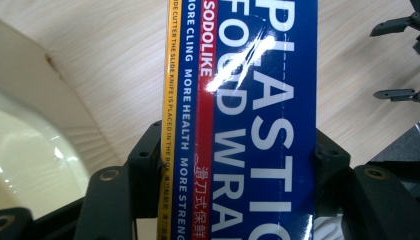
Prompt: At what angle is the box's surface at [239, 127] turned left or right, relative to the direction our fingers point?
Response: 0 deg

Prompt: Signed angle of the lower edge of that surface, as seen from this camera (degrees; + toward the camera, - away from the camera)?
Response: 1

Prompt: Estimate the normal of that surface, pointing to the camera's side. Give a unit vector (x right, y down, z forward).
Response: [0.01, -0.05, -1.00]

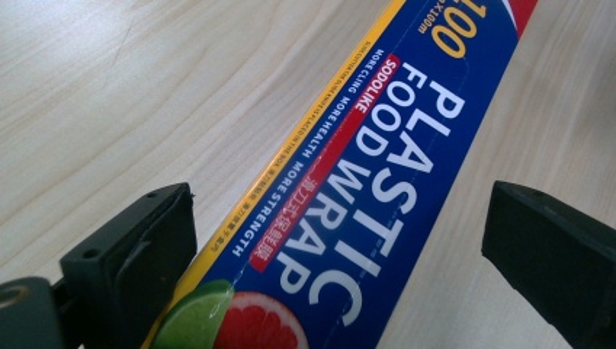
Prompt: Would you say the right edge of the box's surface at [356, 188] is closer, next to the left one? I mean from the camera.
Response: No

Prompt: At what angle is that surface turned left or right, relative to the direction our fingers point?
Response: Right by 11 deg

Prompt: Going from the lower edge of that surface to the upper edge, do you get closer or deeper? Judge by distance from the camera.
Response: Deeper

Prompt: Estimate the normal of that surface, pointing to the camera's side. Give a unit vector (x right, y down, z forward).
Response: [0.16, -0.31, -0.94]

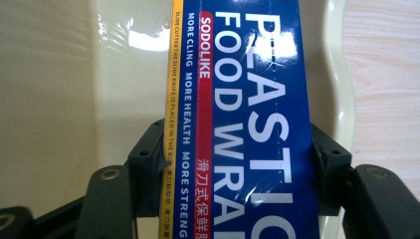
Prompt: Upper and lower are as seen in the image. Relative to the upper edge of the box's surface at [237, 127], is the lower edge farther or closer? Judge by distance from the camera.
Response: Closer

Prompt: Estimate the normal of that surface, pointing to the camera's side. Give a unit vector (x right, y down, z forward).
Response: [0.05, -0.19, -0.98]

